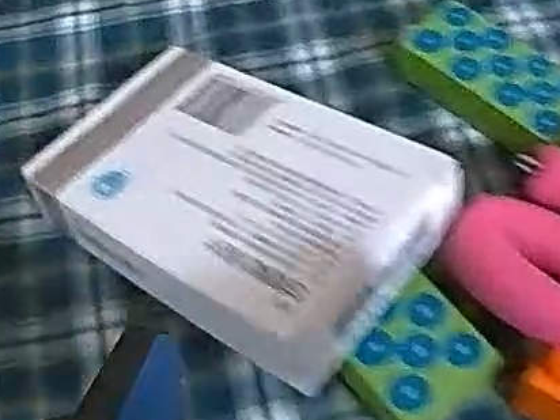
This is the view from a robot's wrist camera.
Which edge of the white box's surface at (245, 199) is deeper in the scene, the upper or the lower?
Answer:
upper
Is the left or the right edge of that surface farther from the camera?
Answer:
left
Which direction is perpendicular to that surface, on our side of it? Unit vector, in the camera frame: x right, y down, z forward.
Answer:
(-0.20, -0.67, -0.72)
